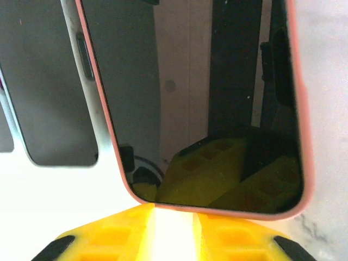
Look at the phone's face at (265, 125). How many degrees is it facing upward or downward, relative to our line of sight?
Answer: down by 7 degrees
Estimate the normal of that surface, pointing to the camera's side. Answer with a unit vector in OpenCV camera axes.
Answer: x=-0.46, y=0.14, z=-0.87
